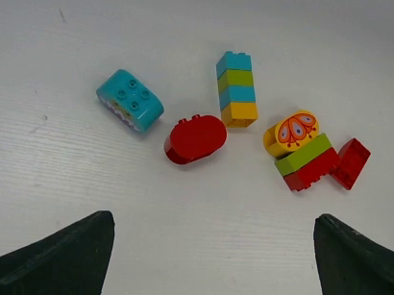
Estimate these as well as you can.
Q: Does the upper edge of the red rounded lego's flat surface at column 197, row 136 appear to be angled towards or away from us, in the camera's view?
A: Away
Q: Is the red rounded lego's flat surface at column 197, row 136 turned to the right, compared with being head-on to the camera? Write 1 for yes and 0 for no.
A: 1
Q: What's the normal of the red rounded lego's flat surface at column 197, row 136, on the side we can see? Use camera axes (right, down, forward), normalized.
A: x=0.27, y=-0.24, z=-0.93
